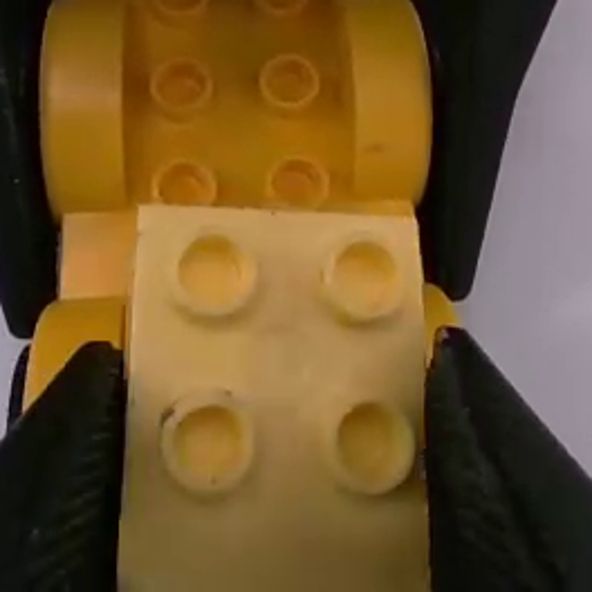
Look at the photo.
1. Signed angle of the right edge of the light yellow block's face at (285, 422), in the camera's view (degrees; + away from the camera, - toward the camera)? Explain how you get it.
Normal (right, down, forward): x=0.13, y=-0.11, z=-0.99
Result: 7
